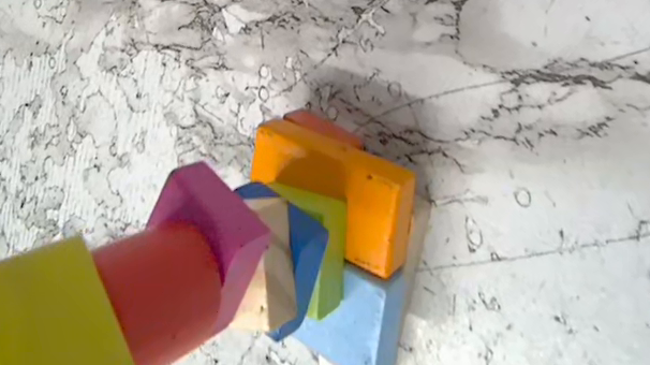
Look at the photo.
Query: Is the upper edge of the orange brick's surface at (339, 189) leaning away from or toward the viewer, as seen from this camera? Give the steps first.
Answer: Normal (right, down, forward): [-0.51, 0.18, -0.84]
Result: toward the viewer
